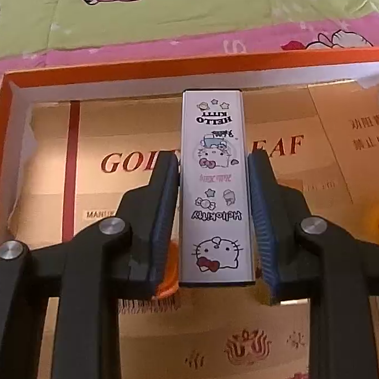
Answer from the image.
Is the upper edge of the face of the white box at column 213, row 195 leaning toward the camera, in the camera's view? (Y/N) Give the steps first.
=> Normal (right, down, forward): x=0.00, y=-0.31, z=-0.95
Result: N
